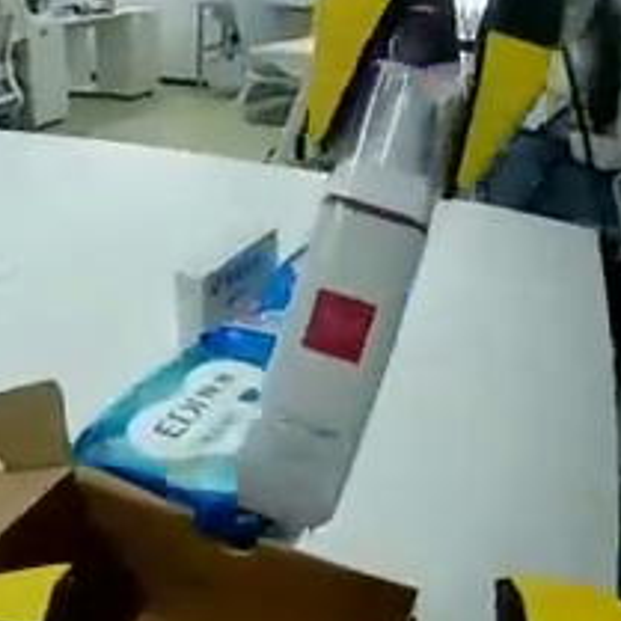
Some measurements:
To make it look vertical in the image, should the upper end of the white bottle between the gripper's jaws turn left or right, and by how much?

Turn it left by 18°

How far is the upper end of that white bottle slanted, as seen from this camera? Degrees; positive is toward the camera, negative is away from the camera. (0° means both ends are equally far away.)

0

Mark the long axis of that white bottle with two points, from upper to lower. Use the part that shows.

<421, 71> and <277, 527>

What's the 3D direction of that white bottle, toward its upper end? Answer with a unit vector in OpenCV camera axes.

x=0.30, y=-0.95, z=-0.04

